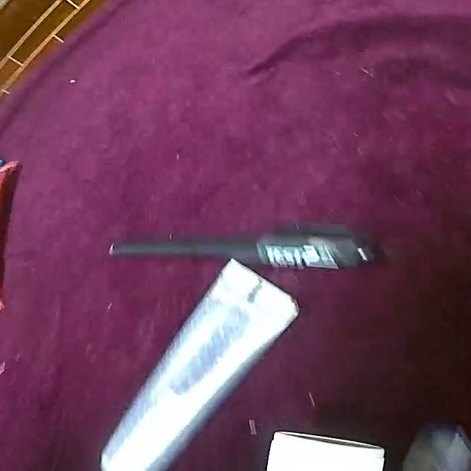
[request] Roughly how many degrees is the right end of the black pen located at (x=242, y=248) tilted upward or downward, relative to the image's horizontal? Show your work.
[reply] Ends: right (x=374, y=254); left (x=109, y=250)
Result: downward by 1 degree
